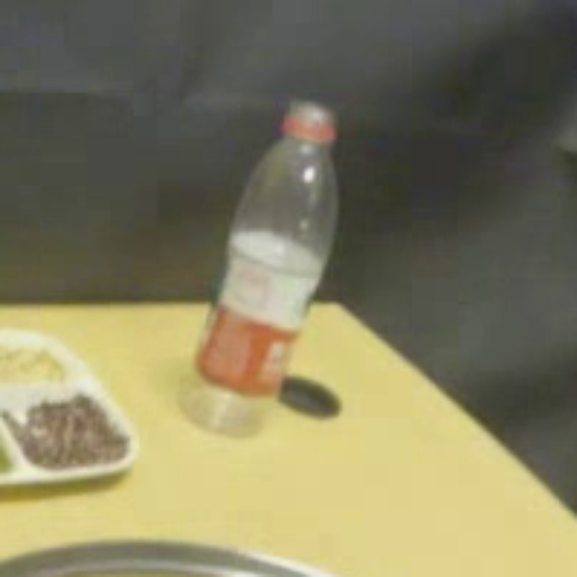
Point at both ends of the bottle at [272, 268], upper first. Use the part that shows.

[313, 103] and [215, 431]

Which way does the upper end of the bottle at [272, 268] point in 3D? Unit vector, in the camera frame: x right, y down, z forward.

(0.29, -0.94, -0.17)

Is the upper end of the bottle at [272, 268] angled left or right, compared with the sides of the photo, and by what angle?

right by 17 degrees

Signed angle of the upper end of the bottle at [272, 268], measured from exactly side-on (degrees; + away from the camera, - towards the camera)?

-9

